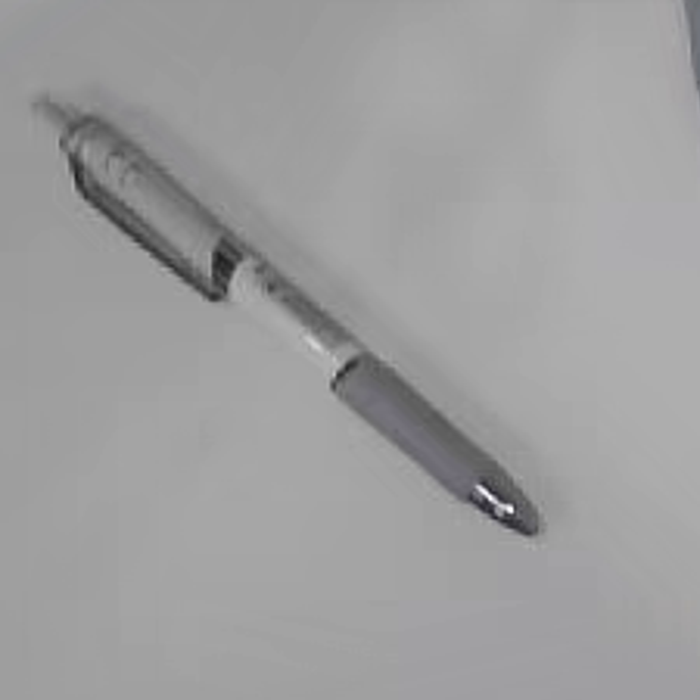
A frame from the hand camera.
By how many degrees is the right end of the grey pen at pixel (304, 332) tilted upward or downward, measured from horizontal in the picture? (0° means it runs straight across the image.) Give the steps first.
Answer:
Ends: right (538, 528); left (34, 105)
Result: Down by 40°.
